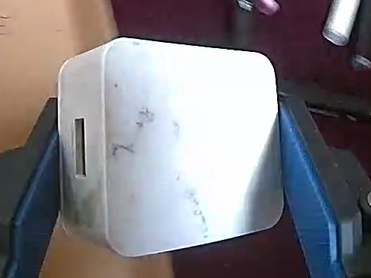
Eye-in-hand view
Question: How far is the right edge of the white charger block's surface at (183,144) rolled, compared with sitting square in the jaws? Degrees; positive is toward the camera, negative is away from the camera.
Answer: -32

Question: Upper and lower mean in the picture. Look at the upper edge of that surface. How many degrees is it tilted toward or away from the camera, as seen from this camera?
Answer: Away from the camera by 4 degrees

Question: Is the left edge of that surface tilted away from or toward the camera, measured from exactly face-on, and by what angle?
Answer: Toward the camera by 34 degrees

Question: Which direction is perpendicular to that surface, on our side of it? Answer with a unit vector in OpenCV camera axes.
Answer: x=0.56, y=-0.06, z=-0.82

